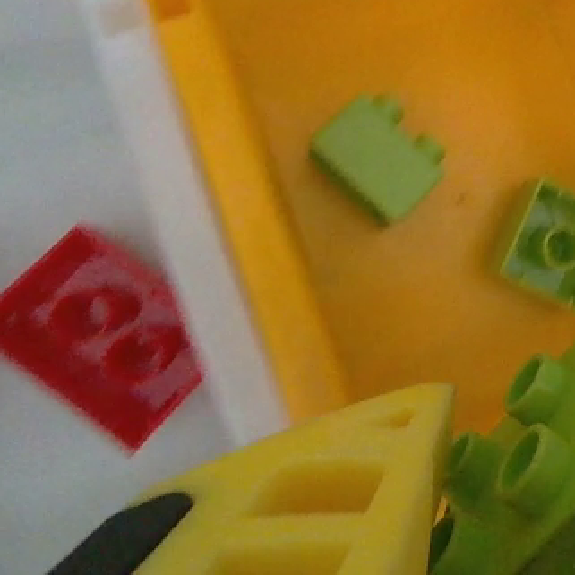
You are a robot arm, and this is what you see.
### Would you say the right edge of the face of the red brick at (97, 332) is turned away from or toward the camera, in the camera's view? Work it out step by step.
Normal (right, down, forward): [-0.09, 0.10, -0.99]
Result: Toward

